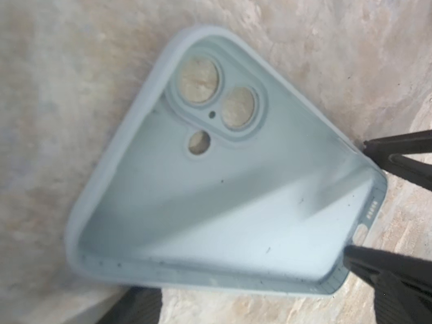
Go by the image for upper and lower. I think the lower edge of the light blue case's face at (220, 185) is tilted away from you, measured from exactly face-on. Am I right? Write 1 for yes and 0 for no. 1
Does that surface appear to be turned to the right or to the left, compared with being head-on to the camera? right
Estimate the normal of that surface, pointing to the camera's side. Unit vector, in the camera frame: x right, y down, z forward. (0.45, 0.35, -0.82)
